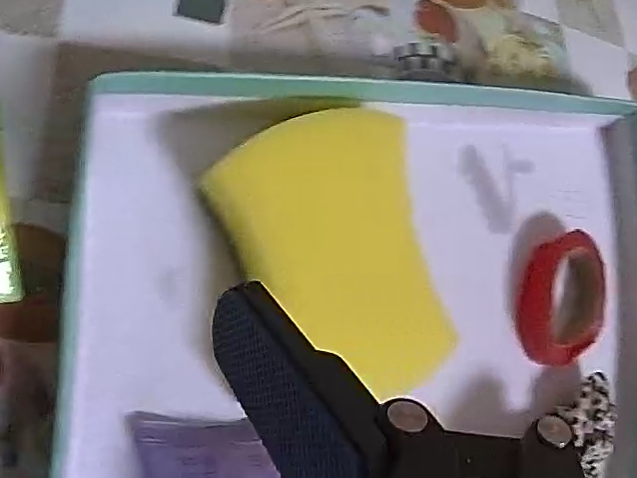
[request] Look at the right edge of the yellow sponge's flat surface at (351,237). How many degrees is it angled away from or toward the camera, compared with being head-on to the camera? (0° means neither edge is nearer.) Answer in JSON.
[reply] {"direction": "away", "degrees": 29}
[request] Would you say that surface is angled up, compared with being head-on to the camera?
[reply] Yep
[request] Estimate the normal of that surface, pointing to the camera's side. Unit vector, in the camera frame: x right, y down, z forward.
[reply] (0.44, -0.16, -0.88)
